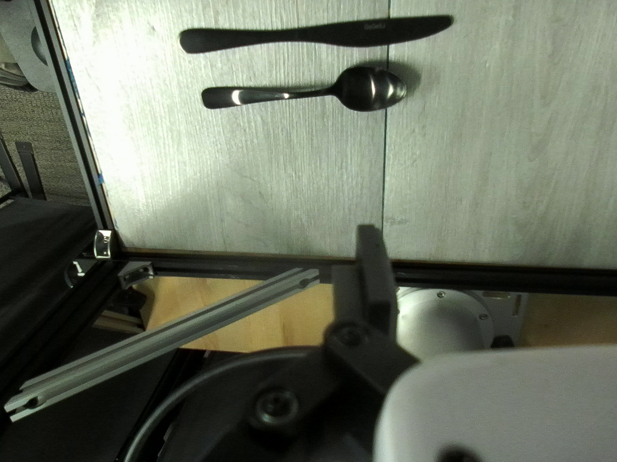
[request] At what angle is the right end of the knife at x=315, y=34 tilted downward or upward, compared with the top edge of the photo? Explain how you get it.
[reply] Ends: right x=452, y=28; left x=179, y=41
Result: up by 3°
